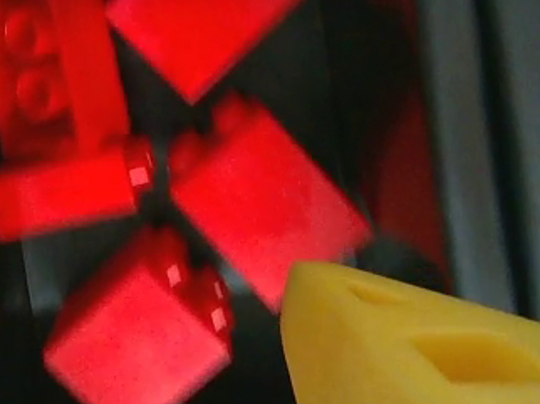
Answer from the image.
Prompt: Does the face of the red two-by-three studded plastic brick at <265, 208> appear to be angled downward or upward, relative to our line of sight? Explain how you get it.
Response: Normal (right, down, forward): x=0.11, y=0.27, z=-0.96
Result: down

